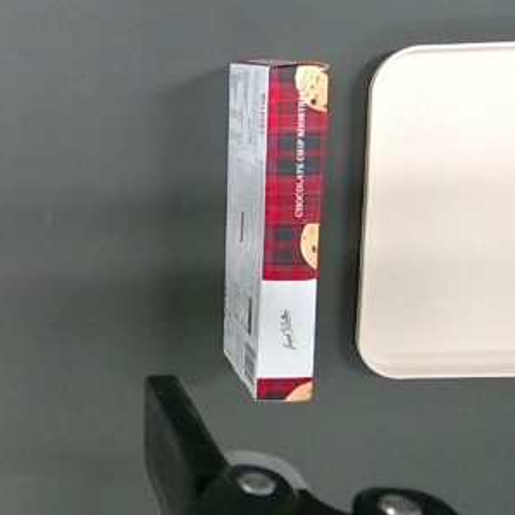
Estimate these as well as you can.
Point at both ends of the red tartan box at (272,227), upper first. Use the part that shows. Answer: (281,60) and (262,399)
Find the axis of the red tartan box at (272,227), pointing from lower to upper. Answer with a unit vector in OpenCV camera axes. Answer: (0.07, -0.95, -0.30)
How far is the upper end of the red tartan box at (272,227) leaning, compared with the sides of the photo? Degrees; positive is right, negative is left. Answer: 3
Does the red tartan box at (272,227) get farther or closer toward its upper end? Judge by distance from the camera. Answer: closer
